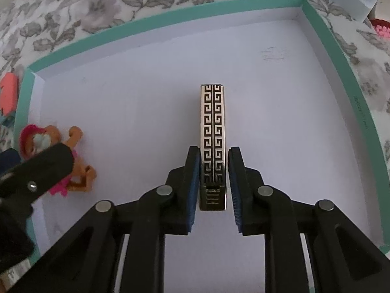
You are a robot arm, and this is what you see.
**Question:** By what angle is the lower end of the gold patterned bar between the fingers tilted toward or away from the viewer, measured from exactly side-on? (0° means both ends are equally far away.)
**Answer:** 8° toward.

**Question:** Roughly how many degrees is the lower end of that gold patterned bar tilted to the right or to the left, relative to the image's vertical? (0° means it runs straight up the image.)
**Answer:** 1° right.

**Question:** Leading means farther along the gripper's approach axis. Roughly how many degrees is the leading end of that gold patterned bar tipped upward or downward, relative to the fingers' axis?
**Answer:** 54° up.

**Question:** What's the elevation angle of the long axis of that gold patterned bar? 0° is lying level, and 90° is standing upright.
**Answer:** 2°.

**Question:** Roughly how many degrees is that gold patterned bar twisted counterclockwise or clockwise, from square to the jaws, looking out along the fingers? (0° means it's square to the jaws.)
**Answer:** 2° CCW.

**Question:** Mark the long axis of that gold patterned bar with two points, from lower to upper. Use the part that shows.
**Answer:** 214,210 and 211,84

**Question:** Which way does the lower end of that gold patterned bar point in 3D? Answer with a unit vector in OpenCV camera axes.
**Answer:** (0.00, 0.99, -0.13)

